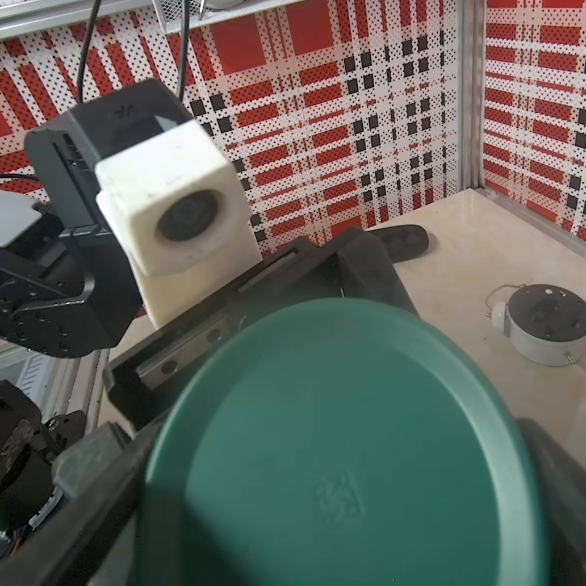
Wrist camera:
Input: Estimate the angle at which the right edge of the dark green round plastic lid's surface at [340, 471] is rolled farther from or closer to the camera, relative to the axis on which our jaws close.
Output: 0 deg
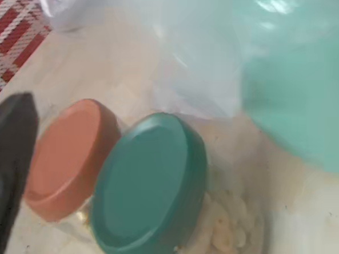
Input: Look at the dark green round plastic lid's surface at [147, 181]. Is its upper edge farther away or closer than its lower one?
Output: farther away
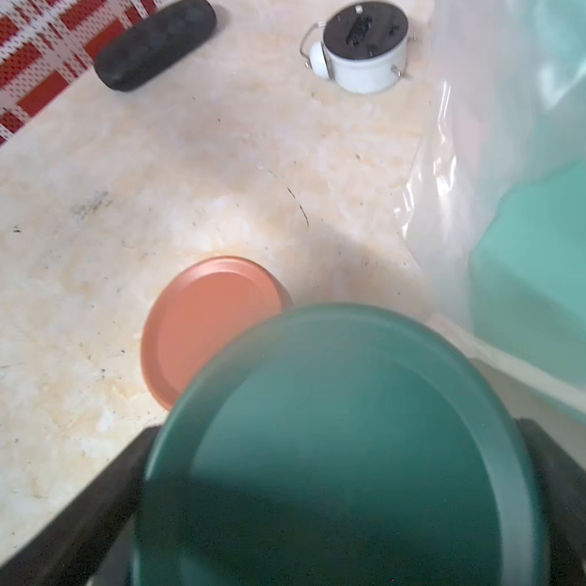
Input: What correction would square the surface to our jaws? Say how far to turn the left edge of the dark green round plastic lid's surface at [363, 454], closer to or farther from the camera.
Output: turn it 4 deg closer to the camera
